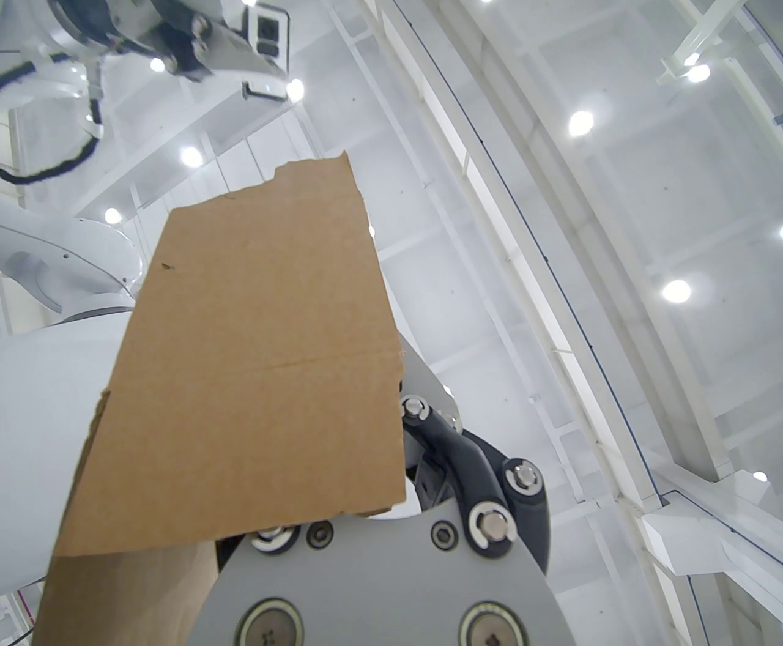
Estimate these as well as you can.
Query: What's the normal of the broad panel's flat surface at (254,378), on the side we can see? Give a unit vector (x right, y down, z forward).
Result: x=0.06, y=-0.53, z=-0.85
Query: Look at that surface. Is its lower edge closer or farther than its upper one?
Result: closer
